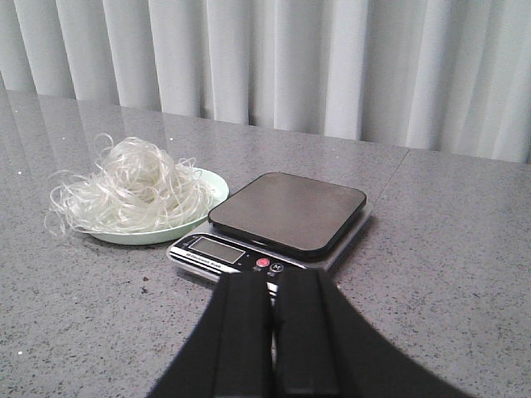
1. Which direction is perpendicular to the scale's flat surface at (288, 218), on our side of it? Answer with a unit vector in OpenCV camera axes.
[-0.03, -0.88, -0.47]
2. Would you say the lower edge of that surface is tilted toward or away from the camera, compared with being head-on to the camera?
toward the camera
